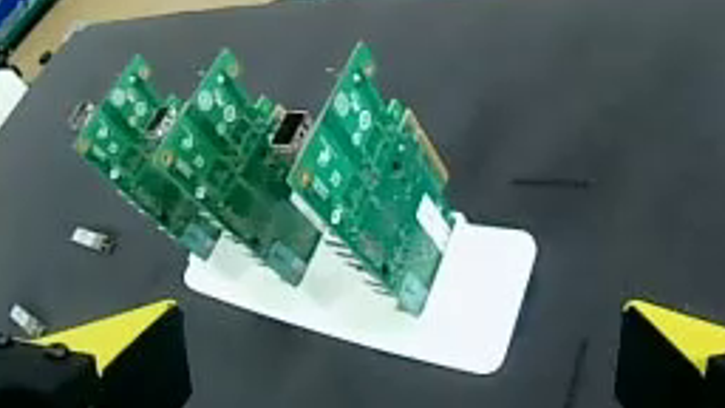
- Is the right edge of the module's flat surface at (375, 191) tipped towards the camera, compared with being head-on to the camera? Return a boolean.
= false
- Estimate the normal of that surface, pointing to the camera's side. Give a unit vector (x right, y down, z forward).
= [0.81, 0.15, -0.56]
